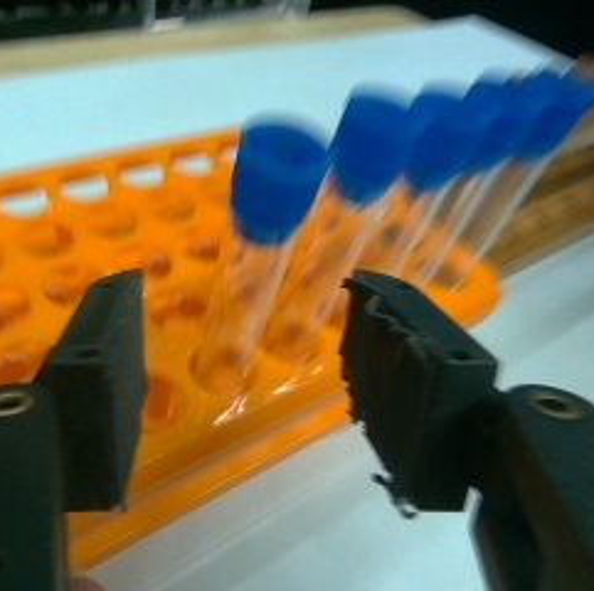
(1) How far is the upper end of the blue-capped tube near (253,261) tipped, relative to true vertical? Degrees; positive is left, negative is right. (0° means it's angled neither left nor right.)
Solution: -2
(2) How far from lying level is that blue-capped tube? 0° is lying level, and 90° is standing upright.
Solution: 88°
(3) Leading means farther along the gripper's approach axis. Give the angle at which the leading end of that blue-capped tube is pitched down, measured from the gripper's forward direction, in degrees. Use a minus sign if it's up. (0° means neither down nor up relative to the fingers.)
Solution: 62
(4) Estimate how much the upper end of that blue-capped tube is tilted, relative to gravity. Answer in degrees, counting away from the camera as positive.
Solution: 1
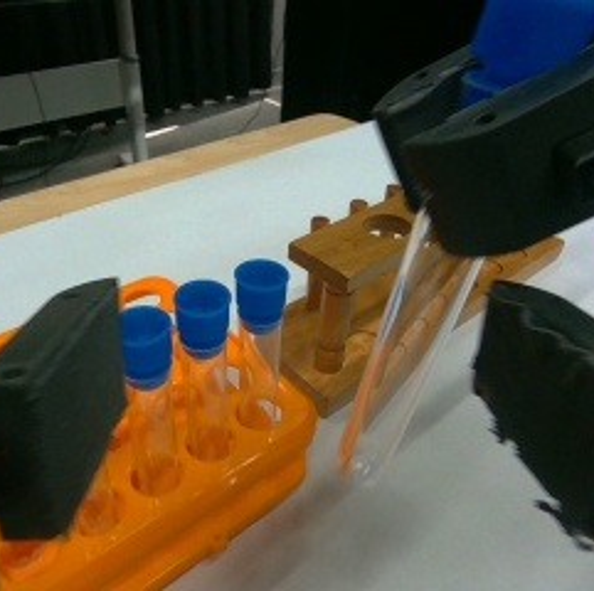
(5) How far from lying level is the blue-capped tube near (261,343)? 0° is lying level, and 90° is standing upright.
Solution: 85°
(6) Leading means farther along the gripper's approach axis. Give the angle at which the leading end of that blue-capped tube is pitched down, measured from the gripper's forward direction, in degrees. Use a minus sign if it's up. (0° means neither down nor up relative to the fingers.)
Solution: 66
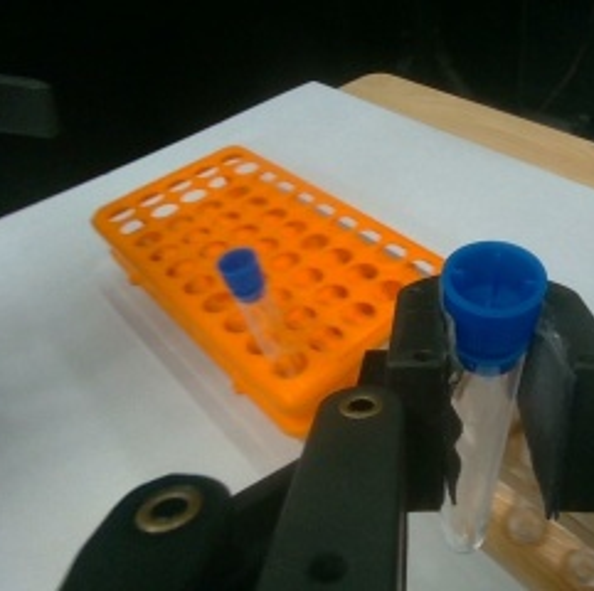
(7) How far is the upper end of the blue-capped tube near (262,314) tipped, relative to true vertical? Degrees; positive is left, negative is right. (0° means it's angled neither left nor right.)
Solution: 3
